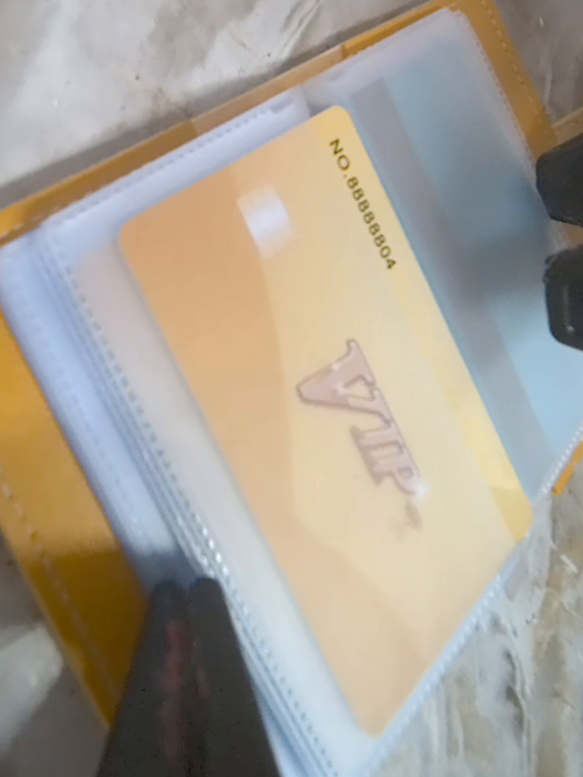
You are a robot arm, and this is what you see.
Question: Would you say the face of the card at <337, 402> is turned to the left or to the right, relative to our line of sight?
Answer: Right.

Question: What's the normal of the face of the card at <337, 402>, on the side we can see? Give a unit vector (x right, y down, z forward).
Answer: [0.61, -0.03, -0.79]

